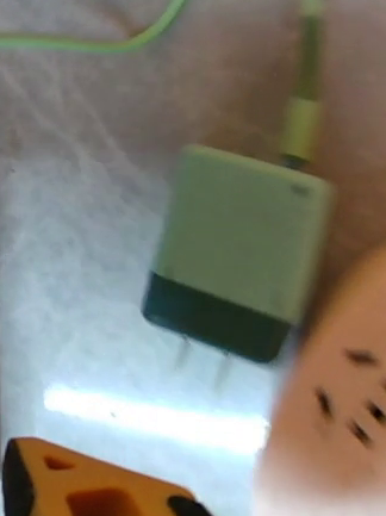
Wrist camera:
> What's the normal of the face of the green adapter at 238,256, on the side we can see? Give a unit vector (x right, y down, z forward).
[-0.28, 0.09, -0.96]
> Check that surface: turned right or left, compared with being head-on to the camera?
Left.
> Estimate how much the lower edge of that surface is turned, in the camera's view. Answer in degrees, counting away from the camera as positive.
5
